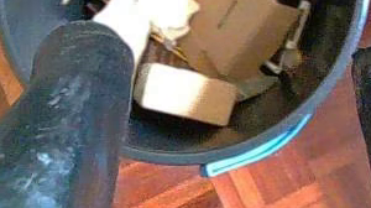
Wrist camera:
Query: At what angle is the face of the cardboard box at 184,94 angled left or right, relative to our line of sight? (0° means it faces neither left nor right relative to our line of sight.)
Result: 4 degrees right
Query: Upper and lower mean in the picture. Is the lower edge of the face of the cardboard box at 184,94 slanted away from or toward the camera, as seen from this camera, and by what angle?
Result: 5 degrees toward
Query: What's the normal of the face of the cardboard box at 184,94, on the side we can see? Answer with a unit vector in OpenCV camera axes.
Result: (0.07, -0.06, -1.00)
